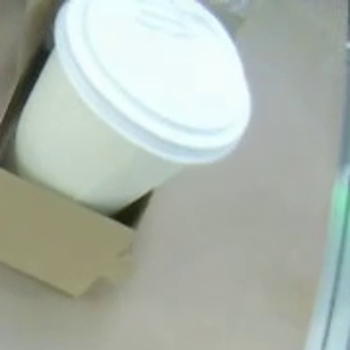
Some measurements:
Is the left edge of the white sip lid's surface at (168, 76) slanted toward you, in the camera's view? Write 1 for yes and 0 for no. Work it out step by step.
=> Normal (right, down, forward): (0.50, -0.33, -0.80)
Result: 1
